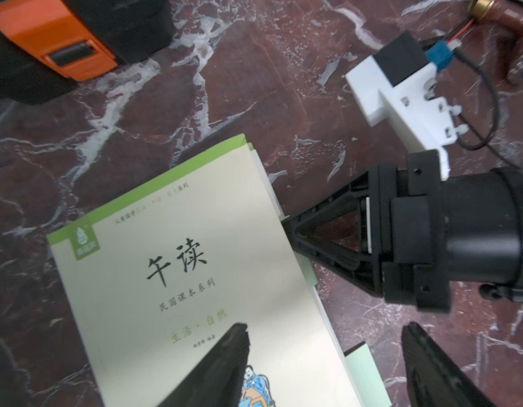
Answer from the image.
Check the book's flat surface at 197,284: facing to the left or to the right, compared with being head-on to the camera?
To the left.
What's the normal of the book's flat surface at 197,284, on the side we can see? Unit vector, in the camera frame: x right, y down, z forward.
x=-0.29, y=-0.05, z=-0.96
